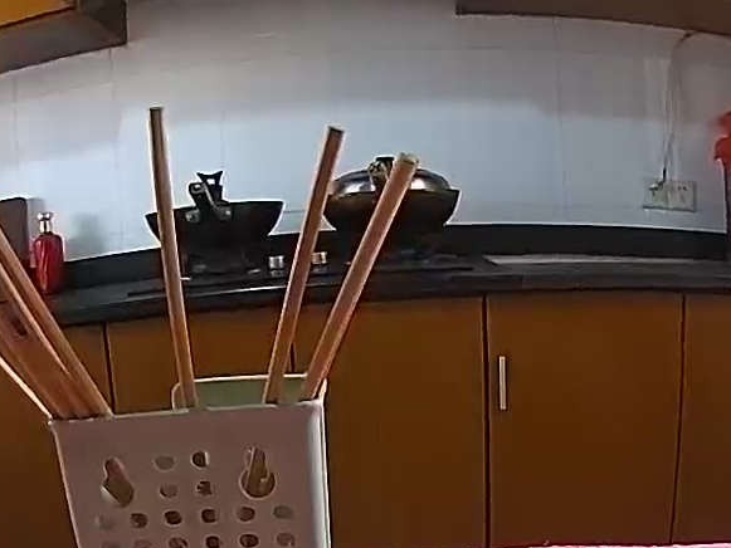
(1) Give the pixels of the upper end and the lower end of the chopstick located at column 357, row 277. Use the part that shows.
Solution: column 410, row 155 and column 305, row 400
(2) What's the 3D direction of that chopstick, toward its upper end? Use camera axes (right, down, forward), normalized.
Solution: (0.37, -0.88, -0.30)
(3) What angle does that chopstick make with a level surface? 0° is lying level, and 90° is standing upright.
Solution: 61°
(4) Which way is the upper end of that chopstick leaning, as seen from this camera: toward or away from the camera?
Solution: toward the camera
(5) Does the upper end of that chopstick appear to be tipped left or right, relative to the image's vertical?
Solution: right
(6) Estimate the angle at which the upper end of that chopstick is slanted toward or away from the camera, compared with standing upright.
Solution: 17° toward the camera
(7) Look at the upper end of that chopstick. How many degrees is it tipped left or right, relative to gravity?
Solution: 25° right
